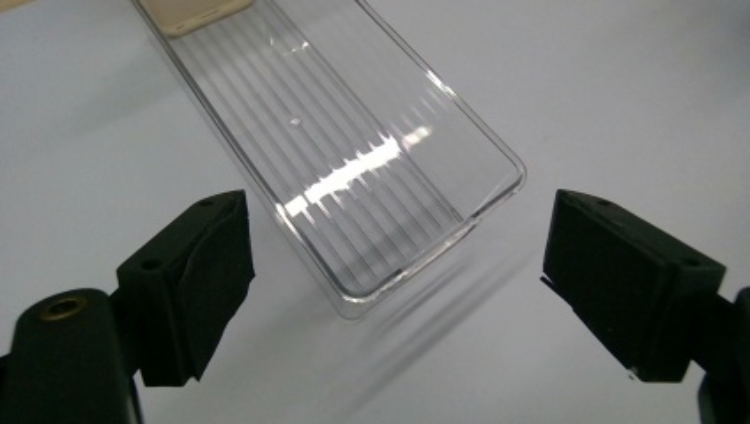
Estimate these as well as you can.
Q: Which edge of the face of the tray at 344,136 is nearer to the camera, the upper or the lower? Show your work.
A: Normal (right, down, forward): x=0.10, y=-0.38, z=-0.92
Result: The lower edge.
